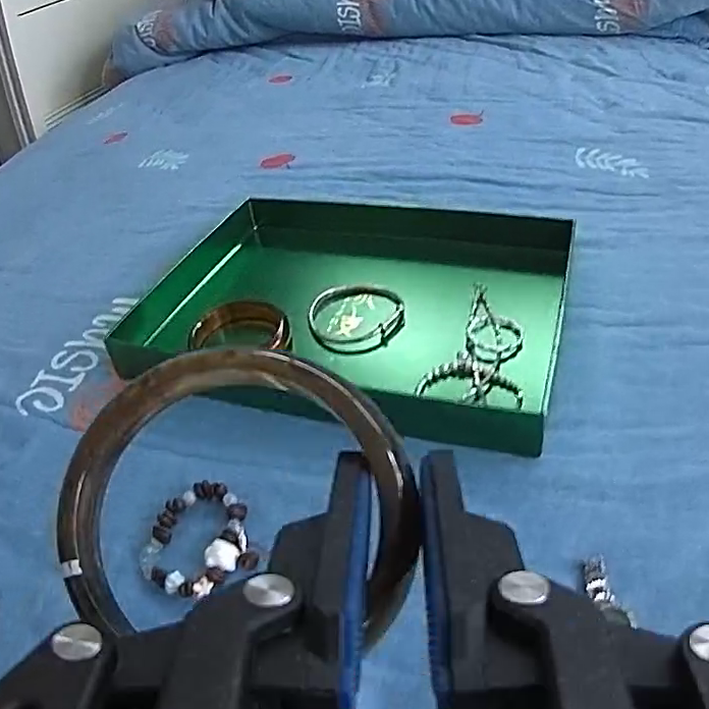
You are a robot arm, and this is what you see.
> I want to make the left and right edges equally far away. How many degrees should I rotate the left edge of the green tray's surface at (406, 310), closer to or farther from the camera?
turn it closer to the camera by 7°
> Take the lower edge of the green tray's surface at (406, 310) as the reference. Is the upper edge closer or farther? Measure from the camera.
farther
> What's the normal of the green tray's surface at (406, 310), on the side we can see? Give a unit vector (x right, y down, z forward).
(-0.13, -0.76, -0.64)
